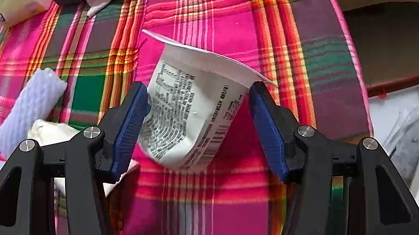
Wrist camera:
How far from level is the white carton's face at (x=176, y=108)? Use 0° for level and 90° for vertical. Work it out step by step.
Normal (right, down, forward): [-0.43, 0.08, -0.90]
Up: [-0.25, -0.22, -0.94]
Result: 20°.
